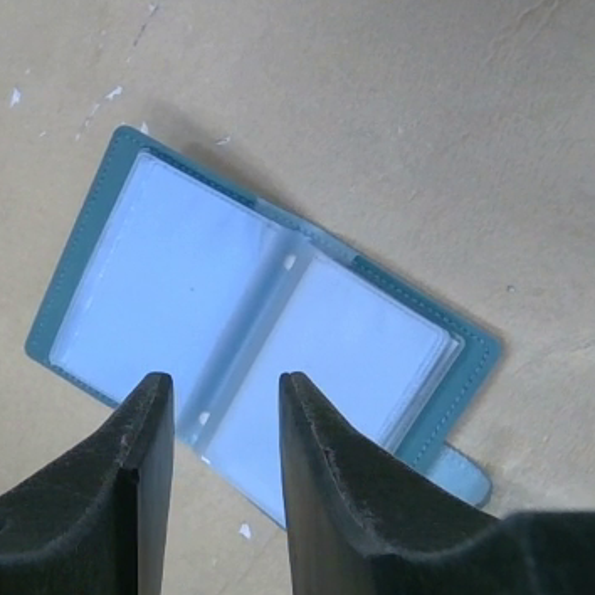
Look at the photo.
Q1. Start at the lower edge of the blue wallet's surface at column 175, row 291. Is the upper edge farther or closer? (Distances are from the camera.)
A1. closer

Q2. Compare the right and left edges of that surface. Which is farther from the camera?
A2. left

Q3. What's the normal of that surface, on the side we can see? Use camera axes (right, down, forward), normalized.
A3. x=-0.17, y=0.24, z=-0.96

